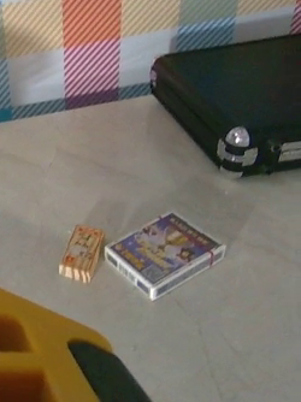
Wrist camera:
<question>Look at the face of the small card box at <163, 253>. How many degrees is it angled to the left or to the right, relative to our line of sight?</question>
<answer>Right by 9 degrees.</answer>
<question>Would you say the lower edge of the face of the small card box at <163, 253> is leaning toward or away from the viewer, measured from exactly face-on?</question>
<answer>Toward.</answer>
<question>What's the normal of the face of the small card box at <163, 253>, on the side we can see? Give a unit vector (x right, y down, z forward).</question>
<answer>(0.08, -0.74, -0.67)</answer>
